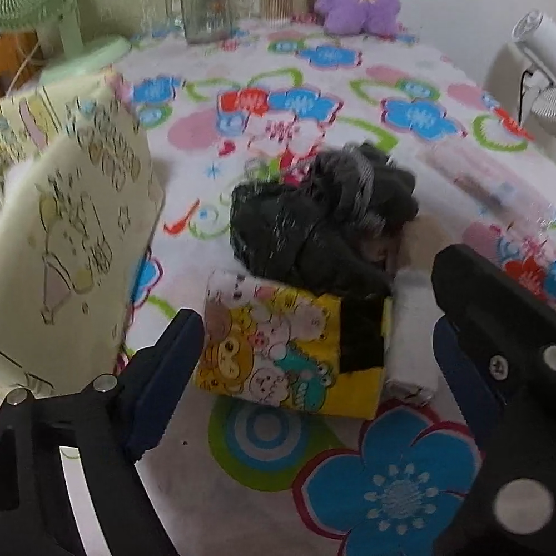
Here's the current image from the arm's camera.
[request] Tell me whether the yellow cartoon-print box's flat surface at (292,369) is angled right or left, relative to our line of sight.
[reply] left
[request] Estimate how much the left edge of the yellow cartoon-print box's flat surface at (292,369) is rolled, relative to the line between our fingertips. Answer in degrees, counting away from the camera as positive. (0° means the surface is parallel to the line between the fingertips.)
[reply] 5
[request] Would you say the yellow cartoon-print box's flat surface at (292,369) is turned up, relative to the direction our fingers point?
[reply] yes
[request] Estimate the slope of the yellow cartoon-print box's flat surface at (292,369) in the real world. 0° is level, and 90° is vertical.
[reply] 30 deg
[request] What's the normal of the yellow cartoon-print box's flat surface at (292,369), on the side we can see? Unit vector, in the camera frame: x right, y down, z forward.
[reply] [-0.19, -0.07, -0.98]
